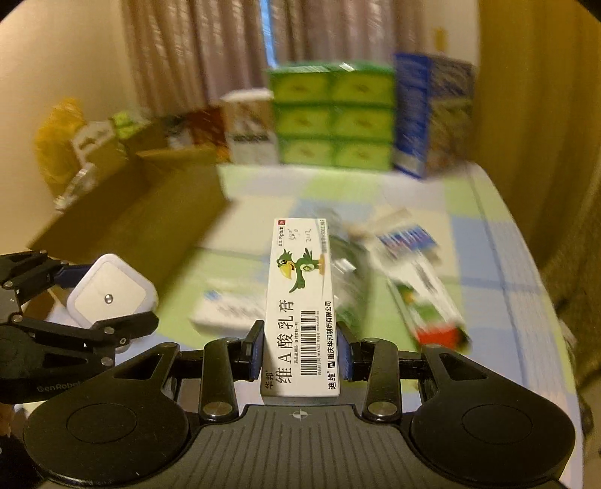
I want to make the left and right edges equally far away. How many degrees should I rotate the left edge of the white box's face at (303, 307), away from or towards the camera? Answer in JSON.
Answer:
{"turn": "none", "degrees": 0}
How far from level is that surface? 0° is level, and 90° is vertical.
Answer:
11°
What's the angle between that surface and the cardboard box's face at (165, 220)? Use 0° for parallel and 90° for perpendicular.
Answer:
85°
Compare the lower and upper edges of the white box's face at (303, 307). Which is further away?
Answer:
upper
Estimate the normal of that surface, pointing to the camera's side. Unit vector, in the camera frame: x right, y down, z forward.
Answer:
x=-0.01, y=-0.65, z=-0.76
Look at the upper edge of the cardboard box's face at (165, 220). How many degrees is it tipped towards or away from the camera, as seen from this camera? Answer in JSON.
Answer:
{"direction": "towards", "degrees": 5}
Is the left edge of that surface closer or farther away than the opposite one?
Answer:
closer
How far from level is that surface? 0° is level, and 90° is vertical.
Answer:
88°
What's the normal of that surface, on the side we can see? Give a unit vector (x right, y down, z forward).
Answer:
x=0.97, y=0.11, z=-0.22
